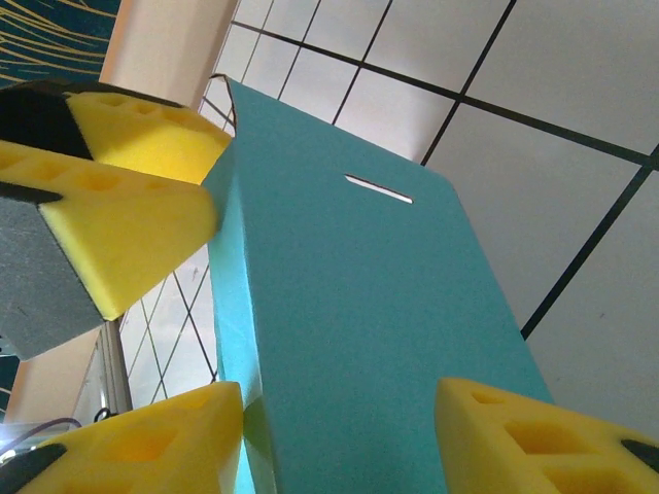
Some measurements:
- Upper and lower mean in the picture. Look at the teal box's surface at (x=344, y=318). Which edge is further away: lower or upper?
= Upper
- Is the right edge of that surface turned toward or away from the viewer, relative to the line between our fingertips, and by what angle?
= Away by 37 degrees
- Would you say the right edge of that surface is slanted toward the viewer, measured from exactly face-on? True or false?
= False
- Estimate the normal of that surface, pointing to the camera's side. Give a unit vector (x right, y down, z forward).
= [0.59, -0.52, -0.62]
